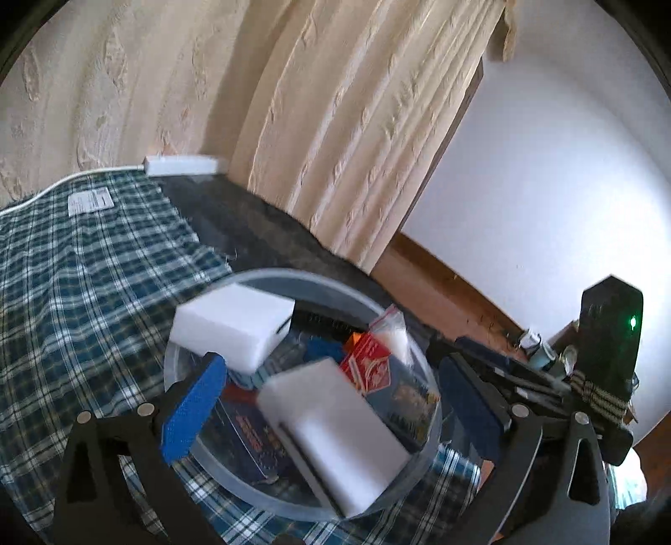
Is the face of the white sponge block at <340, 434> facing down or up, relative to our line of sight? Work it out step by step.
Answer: Normal (right, down, forward): (0.40, -0.73, -0.55)
Result: up
